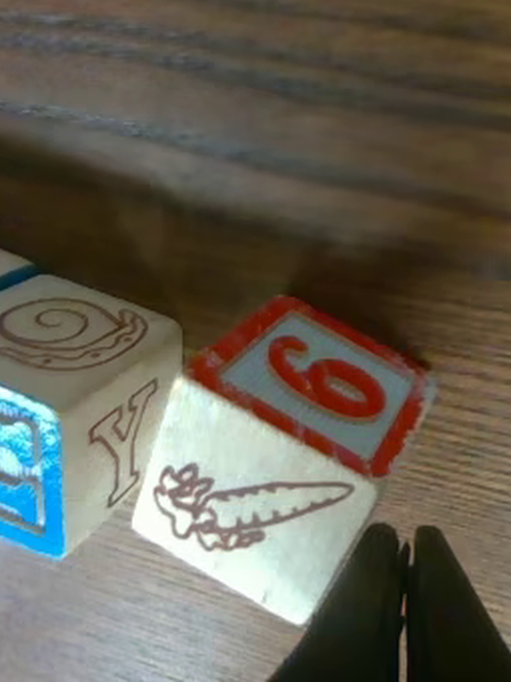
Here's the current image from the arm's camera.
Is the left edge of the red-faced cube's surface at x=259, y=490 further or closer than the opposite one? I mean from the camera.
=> further
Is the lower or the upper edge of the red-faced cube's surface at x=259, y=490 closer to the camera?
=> upper
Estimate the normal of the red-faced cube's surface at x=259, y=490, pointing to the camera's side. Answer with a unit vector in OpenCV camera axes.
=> x=-0.45, y=0.28, z=-0.85
